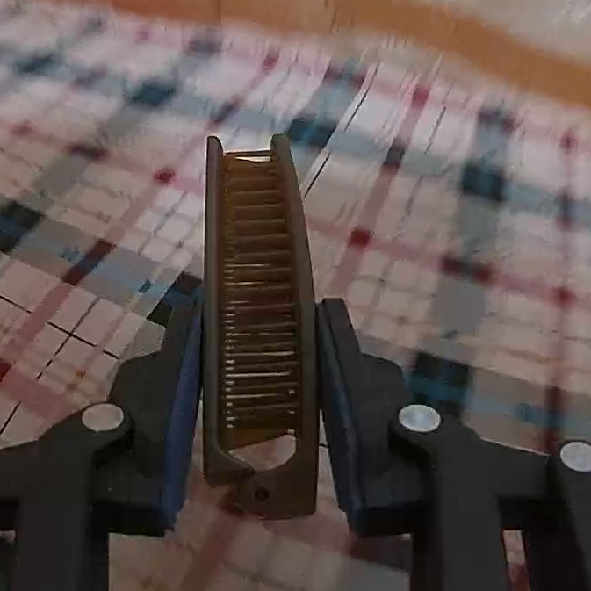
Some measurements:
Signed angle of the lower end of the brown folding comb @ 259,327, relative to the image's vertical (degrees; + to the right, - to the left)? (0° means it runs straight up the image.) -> 2
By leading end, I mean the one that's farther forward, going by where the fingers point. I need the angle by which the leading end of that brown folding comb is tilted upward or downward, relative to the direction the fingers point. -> upward by 37 degrees
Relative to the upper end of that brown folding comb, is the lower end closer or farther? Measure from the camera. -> closer
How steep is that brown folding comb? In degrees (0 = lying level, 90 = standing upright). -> 11 degrees
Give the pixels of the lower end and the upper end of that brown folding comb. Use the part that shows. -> 266,518 and 252,134
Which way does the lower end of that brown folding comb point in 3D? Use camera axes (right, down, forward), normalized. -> x=0.07, y=0.90, z=-0.42
